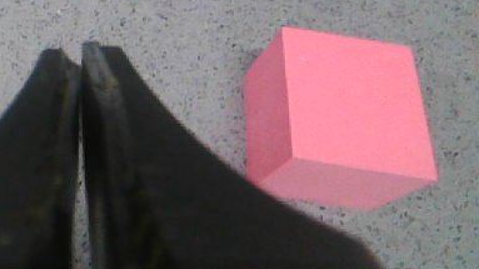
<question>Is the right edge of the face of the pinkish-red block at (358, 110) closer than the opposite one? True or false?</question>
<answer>false</answer>
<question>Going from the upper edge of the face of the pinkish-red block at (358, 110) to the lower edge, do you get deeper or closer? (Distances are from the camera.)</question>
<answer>closer</answer>
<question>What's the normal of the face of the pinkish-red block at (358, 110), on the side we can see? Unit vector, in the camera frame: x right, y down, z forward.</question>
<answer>[0.30, -0.30, -0.91]</answer>
